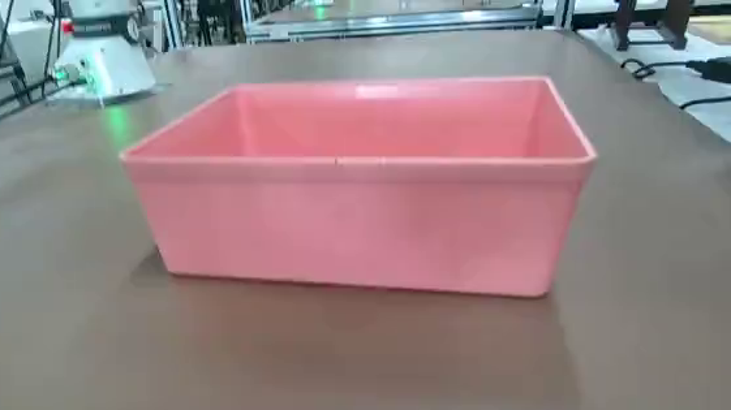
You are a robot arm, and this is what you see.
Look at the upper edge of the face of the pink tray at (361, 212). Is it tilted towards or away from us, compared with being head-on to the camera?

Towards us

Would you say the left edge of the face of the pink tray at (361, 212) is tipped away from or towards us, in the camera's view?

Away from us

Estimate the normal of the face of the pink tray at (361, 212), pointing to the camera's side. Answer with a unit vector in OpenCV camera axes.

[-0.15, 0.48, -0.87]

